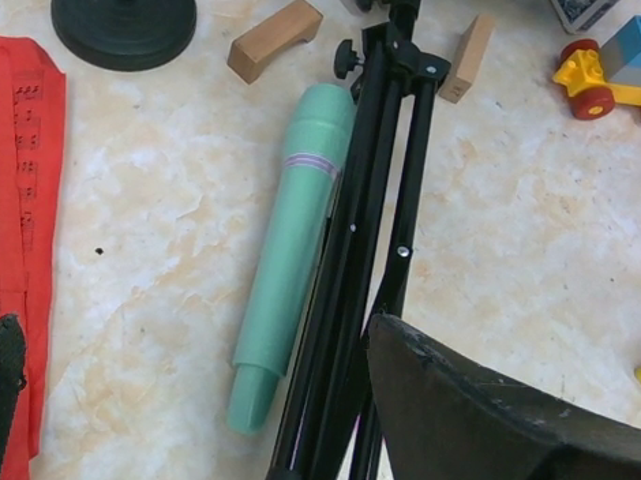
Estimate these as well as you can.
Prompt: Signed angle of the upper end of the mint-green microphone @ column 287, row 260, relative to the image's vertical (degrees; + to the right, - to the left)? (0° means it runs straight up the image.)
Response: 14

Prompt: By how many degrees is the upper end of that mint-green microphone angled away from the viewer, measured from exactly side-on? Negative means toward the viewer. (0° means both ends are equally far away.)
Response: 23

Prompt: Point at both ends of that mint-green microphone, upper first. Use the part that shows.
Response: column 331, row 84 and column 242, row 433

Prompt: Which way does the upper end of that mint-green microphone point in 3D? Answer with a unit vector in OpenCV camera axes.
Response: x=0.21, y=-0.89, z=0.41

